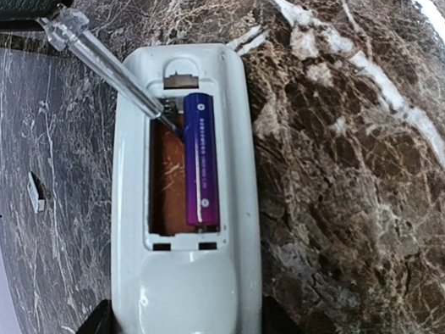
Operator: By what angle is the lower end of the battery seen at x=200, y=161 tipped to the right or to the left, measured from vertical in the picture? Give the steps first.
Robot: Ends: lower x=202, y=229; upper x=197, y=93
Result: 2 degrees right
